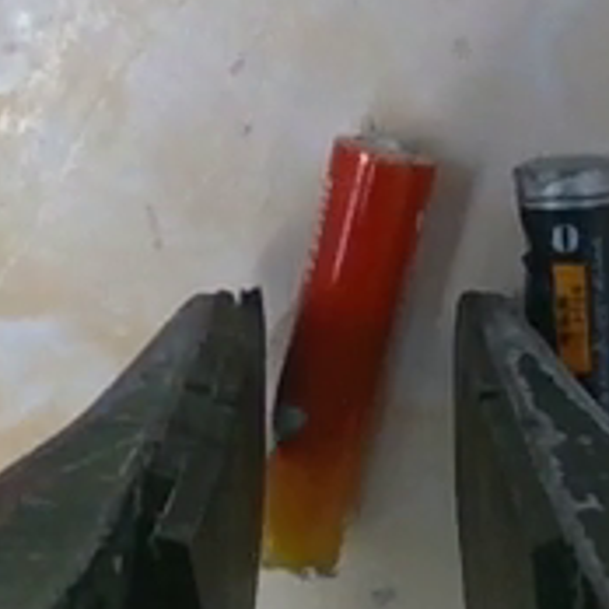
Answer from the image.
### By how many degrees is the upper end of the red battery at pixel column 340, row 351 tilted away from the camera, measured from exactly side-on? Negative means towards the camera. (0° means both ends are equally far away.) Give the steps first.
Ends: upper column 389, row 139; lower column 289, row 572
Axis, lower to upper (right, down, forward): (0.21, -0.93, -0.30)
Result: -19

